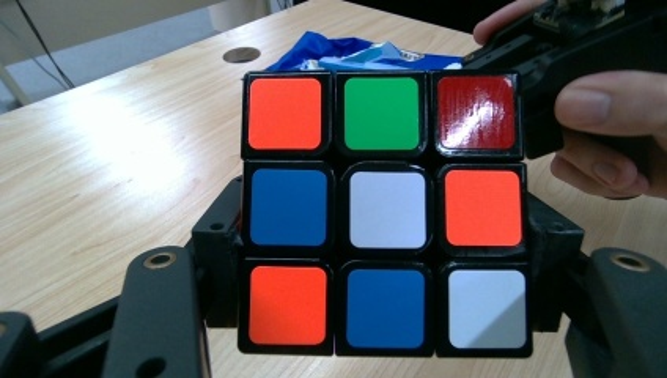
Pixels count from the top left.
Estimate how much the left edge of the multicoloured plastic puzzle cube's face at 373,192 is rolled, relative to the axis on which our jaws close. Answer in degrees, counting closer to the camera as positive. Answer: -4
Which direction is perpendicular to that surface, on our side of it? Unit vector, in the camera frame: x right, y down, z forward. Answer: (-0.07, 0.00, -1.00)
